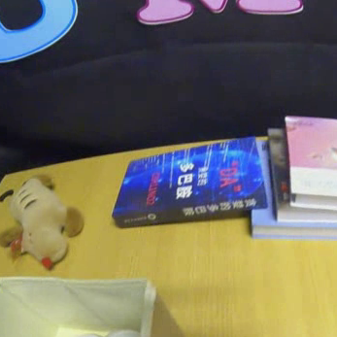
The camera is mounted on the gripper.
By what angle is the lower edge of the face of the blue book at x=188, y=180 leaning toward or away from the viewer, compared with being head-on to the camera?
Toward the viewer by 51 deg
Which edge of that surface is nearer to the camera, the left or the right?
The right edge
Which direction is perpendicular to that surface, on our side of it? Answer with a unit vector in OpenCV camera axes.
[-0.33, -0.77, -0.55]
